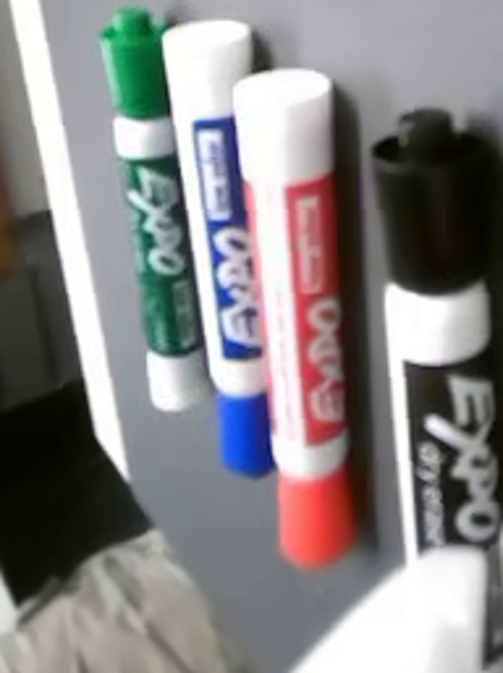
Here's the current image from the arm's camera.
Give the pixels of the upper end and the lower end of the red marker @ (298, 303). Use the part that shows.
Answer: (276, 69) and (323, 566)
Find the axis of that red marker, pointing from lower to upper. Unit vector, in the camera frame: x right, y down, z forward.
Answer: x=-0.12, y=-0.81, z=-0.57
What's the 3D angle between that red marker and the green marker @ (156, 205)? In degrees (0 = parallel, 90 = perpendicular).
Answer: 2 degrees
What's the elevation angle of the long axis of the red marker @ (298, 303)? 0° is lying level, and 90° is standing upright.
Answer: 1 degree
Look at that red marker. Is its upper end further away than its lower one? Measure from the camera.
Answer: No
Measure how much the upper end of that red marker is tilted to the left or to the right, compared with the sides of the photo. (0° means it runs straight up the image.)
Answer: To the left by 5 degrees
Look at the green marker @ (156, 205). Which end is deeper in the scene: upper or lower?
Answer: The lower end
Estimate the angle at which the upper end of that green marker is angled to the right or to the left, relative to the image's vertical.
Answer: To the left by 8 degrees
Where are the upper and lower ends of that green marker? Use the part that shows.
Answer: (130, 8) and (183, 410)
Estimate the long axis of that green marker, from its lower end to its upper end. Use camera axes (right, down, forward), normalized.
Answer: x=-0.11, y=-0.84, z=-0.54
